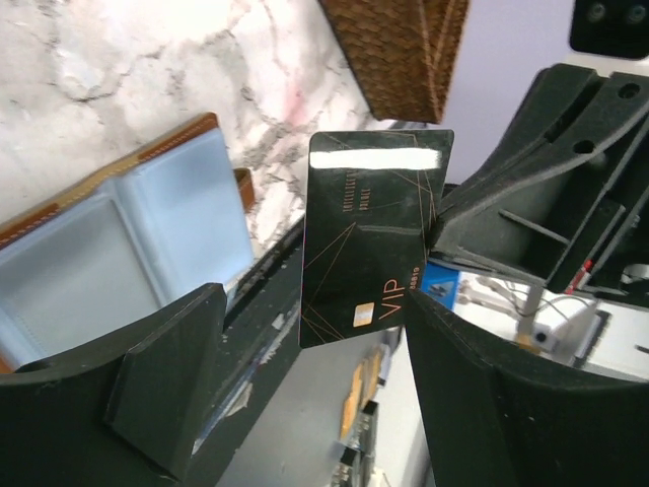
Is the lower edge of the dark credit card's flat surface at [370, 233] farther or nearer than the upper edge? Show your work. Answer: Normal (right, down, forward): x=0.38, y=0.46, z=-0.80
Result: Farther
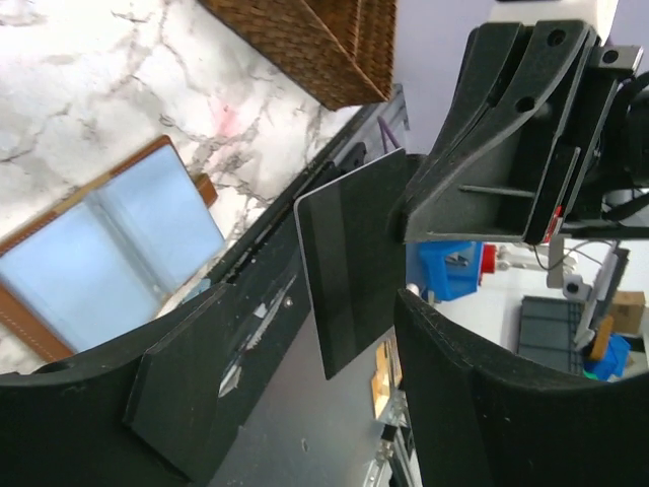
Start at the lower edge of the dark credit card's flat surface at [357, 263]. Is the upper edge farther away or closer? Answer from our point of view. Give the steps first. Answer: Normal (right, down, forward): x=0.65, y=0.30, z=-0.70
Result: Closer
